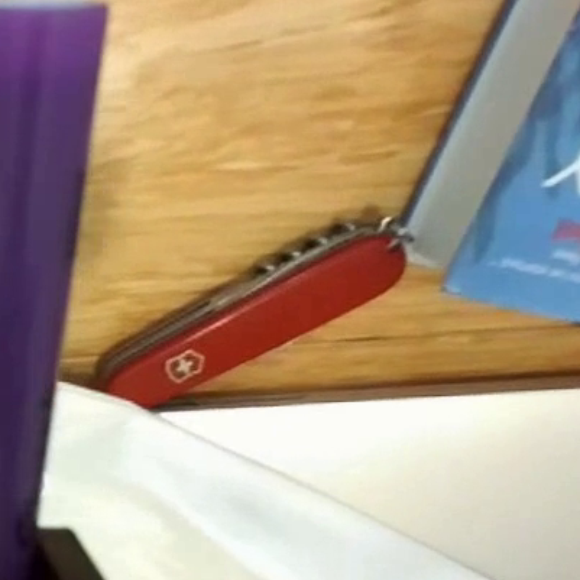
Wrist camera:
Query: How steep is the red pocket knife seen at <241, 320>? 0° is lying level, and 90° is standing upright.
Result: 0 deg
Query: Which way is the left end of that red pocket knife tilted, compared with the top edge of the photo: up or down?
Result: down
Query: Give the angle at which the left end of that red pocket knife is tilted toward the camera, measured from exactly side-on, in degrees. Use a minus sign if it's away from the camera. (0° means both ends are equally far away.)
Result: 5
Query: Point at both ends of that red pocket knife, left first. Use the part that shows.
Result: <100, 398> and <400, 232>
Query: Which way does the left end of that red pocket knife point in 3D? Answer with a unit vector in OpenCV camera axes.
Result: (-0.86, 0.49, -0.12)
